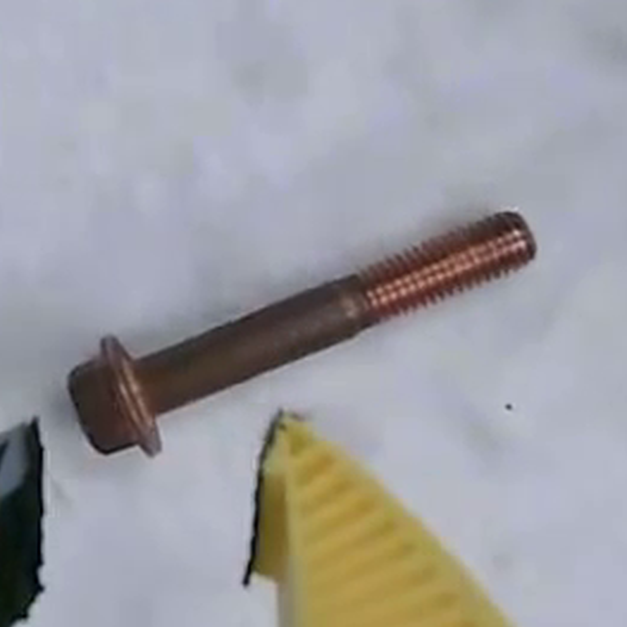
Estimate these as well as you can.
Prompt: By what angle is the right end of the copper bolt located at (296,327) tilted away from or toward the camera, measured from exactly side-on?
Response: 0°

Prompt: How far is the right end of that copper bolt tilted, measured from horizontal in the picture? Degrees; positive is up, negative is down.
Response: 23

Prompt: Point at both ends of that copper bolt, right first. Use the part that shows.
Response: (531,230) and (78,418)

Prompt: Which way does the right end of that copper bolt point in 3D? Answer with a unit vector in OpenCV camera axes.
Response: (0.92, -0.39, 0.02)

